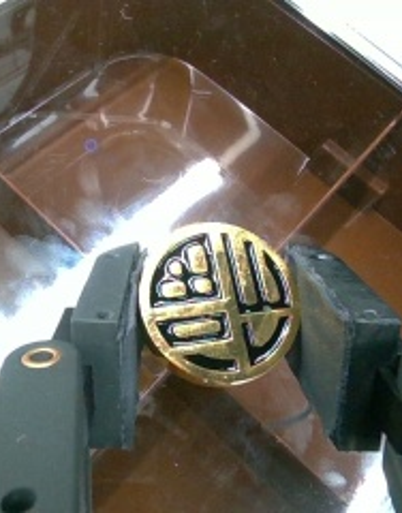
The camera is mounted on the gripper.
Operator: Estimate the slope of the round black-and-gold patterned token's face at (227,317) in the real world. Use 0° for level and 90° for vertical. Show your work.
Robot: Normal (right, down, forward): x=0.14, y=-0.33, z=-0.93
Up: x=0.19, y=-0.38, z=-0.91
Result: 4 degrees
